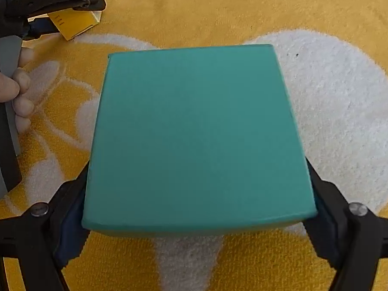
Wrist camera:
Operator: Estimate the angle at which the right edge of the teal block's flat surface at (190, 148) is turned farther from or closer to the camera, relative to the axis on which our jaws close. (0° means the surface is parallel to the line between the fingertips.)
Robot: 3 degrees closer
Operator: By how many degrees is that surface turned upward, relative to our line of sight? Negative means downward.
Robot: 26
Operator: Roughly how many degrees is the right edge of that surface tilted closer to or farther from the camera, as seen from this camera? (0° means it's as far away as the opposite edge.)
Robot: 4 degrees closer
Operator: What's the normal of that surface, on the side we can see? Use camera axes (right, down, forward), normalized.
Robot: x=-0.05, y=-0.44, z=-0.90
